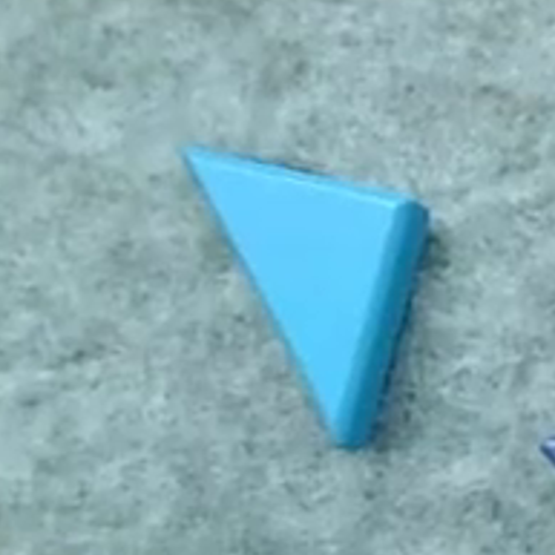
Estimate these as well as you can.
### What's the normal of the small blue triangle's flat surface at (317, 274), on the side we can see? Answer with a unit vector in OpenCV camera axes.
[-0.49, -0.18, -0.86]

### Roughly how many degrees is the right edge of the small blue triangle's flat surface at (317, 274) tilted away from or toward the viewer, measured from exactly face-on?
toward by 28 deg

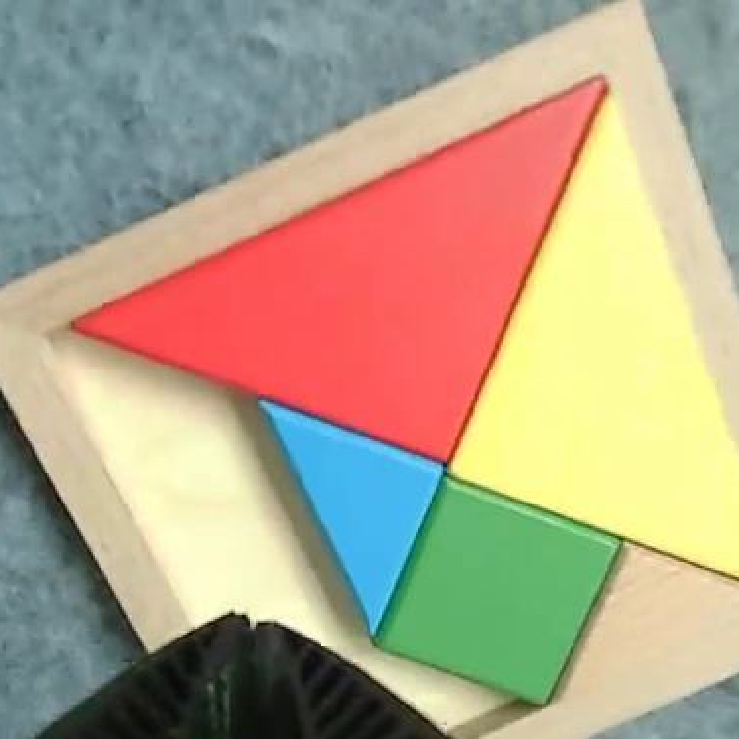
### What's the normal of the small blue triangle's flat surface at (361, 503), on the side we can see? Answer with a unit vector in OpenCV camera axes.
[0.12, 0.11, -0.99]

